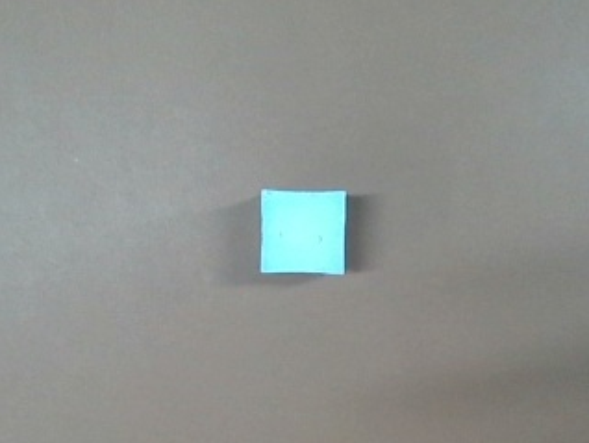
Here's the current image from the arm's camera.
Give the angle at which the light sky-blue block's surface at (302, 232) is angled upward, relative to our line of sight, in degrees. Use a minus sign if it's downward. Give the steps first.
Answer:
Normal (right, down, forward): [-0.12, -0.03, -0.99]
Result: 1
